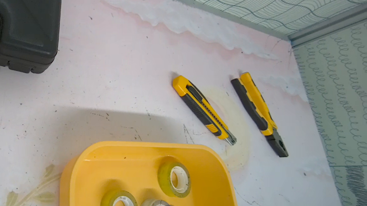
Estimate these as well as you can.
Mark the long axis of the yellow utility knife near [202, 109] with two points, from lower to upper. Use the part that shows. [232, 145] and [176, 77]
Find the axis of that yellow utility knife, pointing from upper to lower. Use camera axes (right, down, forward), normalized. [0.56, 0.73, 0.39]
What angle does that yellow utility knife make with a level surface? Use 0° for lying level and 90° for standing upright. 1°.
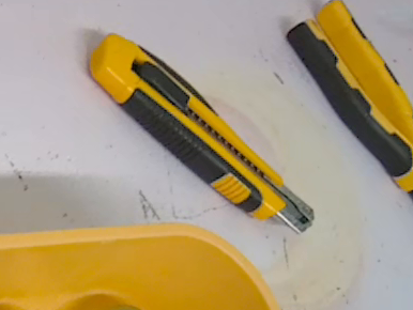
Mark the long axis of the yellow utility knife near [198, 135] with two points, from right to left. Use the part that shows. [302, 232] and [99, 43]
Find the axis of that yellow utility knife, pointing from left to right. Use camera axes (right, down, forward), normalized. [0.68, 0.65, 0.34]
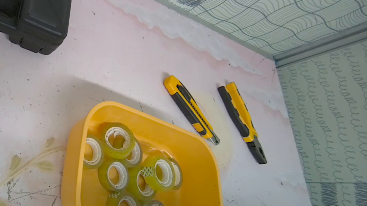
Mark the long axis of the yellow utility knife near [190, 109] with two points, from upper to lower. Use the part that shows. [168, 76] and [215, 145]
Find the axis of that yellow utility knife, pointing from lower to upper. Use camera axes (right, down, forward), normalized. [-0.50, -0.80, -0.34]
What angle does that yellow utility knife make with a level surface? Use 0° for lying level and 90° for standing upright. 1°.
